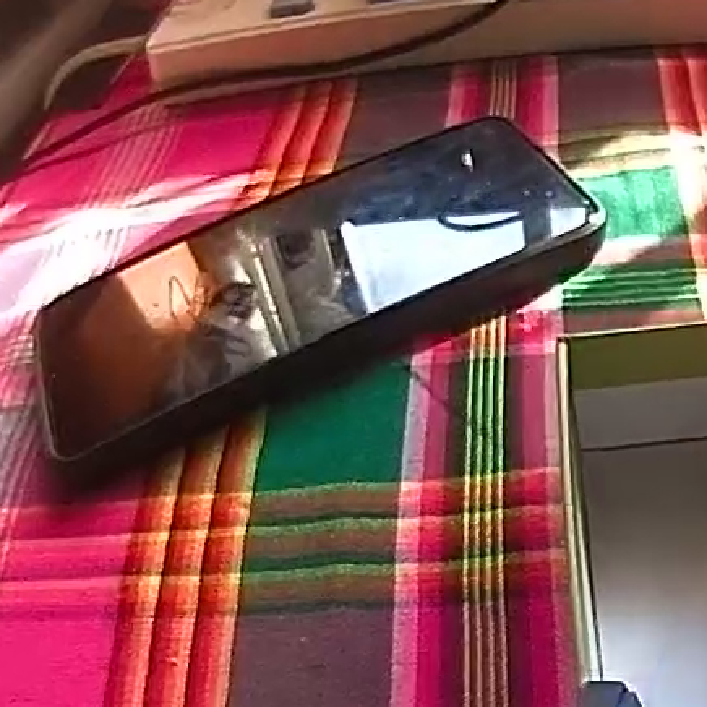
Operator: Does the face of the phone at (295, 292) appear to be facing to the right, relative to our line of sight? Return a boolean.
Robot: False
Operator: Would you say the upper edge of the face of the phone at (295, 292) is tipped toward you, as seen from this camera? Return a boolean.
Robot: False
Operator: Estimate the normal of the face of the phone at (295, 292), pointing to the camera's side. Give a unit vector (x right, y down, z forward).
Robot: x=-0.24, y=-0.71, z=-0.66
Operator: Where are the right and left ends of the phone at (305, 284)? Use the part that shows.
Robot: (589, 171) and (33, 417)
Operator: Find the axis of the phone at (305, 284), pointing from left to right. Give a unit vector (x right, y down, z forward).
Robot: x=0.91, y=-0.40, z=0.10
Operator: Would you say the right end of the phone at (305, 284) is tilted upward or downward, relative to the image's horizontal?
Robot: Up.
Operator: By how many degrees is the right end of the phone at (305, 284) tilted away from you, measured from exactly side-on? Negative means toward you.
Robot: 5
